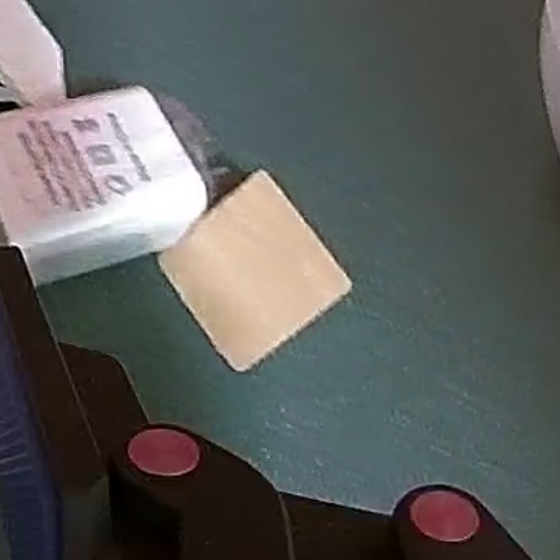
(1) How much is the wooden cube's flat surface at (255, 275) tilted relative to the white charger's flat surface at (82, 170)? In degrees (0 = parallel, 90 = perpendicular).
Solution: 42°
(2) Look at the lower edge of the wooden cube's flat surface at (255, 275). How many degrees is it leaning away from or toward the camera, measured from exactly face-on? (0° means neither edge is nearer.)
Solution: 2° toward the camera
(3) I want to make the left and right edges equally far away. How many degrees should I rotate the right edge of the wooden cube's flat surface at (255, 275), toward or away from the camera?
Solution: Turn it 1° away from the camera
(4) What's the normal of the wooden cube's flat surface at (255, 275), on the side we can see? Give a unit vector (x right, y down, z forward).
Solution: (0.01, -0.03, -1.00)
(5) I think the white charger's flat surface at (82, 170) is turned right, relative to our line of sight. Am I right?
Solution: Yep
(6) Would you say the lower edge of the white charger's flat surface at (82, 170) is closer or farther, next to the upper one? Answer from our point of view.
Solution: Closer
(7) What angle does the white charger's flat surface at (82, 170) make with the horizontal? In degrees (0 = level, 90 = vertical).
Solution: 2°
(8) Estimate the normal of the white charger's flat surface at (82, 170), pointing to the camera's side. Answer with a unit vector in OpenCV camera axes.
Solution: (0.52, -0.46, -0.72)
